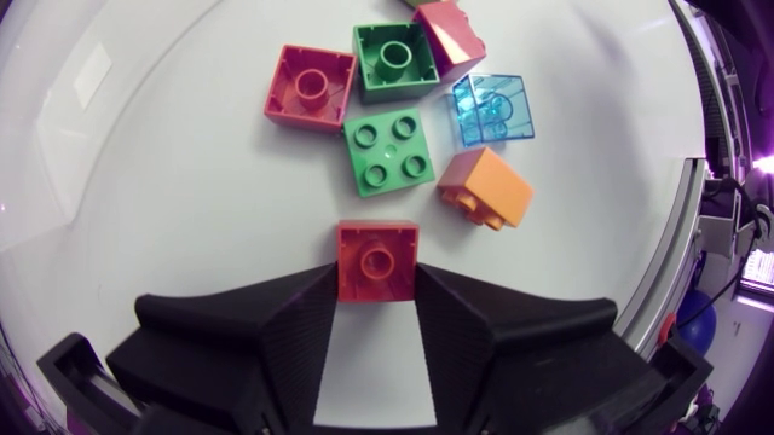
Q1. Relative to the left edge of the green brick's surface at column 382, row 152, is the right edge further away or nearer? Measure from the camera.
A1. Further away.

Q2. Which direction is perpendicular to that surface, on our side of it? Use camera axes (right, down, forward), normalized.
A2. x=0.17, y=0.10, z=-0.98

